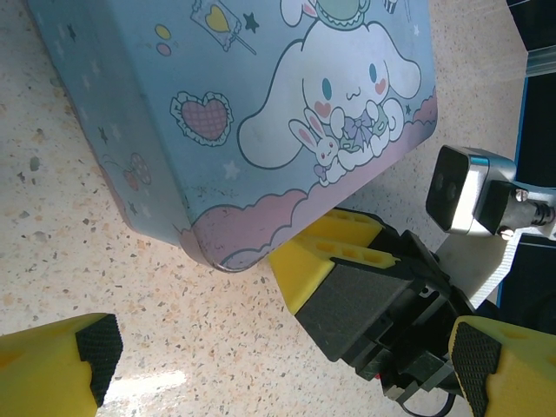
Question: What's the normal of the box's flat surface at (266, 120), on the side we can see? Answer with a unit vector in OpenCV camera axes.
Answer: x=0.67, y=0.08, z=-0.74

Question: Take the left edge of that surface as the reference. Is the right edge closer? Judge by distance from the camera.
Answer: No.

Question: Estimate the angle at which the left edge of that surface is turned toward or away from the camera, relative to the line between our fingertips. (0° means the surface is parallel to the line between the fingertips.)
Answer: 43 degrees toward the camera.

